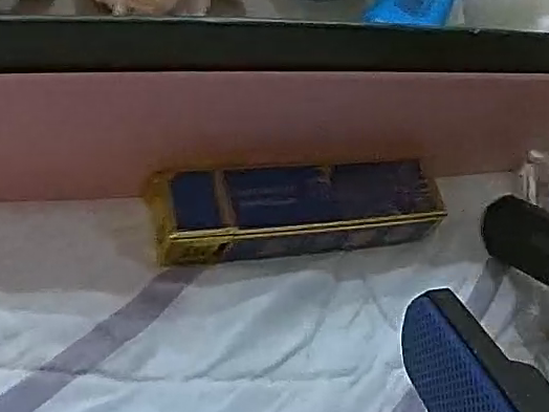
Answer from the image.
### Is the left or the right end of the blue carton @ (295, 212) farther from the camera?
Right.

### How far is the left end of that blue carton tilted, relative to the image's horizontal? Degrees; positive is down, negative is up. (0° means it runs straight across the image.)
4

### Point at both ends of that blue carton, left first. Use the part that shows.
(148, 220) and (442, 200)

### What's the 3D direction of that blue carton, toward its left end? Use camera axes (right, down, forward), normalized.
(-0.92, 0.05, -0.38)

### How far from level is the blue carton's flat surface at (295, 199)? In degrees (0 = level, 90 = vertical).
5 degrees.

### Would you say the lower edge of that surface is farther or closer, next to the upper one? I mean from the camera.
Closer.

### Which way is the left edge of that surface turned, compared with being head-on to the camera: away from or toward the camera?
Toward.

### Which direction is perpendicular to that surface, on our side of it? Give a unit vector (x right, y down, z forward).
(0.32, -0.45, -0.83)

